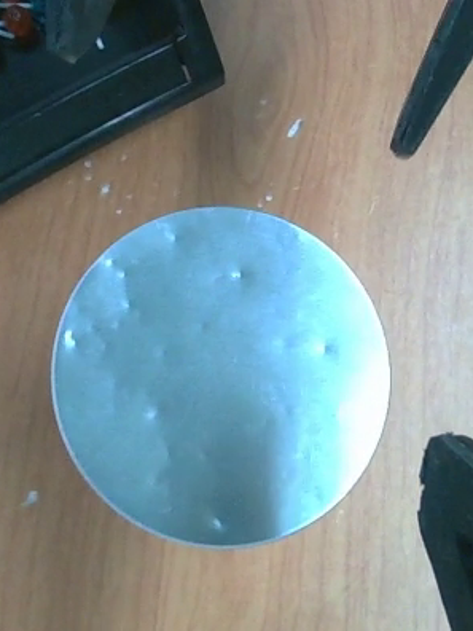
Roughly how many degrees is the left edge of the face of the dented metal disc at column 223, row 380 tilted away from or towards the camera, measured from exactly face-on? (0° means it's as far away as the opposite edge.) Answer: 0°
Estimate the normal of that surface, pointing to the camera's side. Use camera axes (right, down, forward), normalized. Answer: [0.02, -0.19, -0.98]
